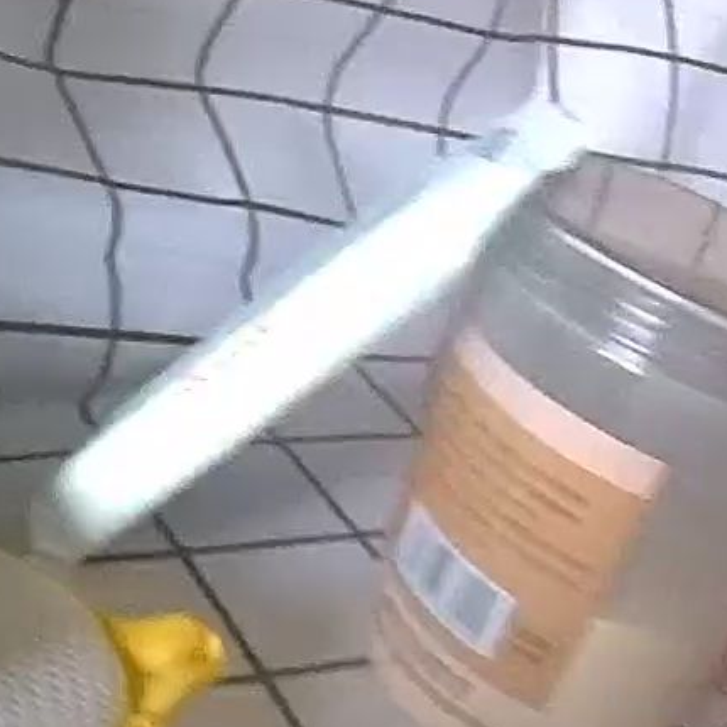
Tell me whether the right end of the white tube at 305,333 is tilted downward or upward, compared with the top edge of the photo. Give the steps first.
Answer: Ends: right 572,118; left 32,549
Result: up
